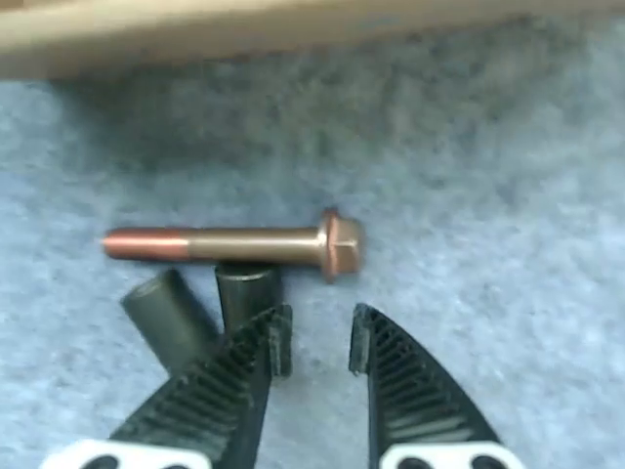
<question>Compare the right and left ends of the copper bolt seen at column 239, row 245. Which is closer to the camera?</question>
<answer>the right end</answer>
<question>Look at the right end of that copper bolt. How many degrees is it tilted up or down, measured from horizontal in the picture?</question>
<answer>0 degrees</answer>
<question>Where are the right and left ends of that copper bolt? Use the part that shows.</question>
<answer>column 361, row 246 and column 102, row 245</answer>
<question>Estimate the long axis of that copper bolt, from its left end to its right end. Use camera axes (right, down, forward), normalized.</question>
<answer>x=0.97, y=0.00, z=-0.25</answer>
